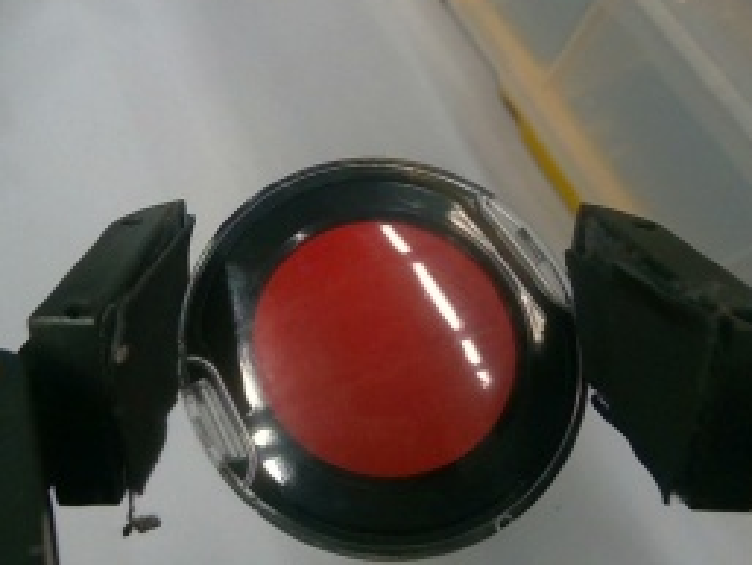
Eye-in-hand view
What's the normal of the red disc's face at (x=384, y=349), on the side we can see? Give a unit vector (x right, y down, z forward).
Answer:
(0.05, -0.41, -0.91)
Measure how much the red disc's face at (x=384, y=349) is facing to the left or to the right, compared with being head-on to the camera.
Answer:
to the right by 4 degrees
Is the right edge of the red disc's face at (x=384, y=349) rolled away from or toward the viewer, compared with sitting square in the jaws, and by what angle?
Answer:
toward the viewer by 2 degrees
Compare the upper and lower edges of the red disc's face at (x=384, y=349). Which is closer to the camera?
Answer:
the lower edge
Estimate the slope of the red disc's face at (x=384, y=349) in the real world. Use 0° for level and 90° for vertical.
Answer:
8 degrees
